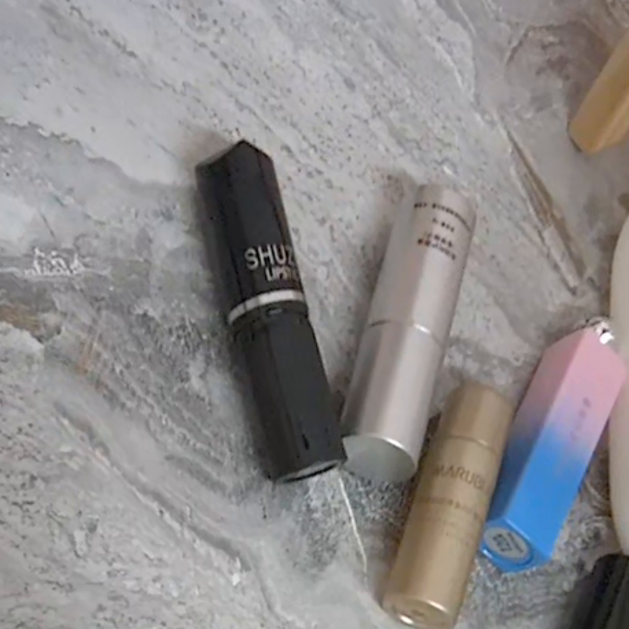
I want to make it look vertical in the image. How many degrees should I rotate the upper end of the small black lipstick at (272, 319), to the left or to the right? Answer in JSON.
{"turn": "right", "degrees": 13}

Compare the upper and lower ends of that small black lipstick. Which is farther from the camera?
Upper.

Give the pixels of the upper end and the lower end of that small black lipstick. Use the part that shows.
(231, 144) and (308, 476)

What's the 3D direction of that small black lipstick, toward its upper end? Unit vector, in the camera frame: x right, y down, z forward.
(-0.24, -0.94, 0.24)

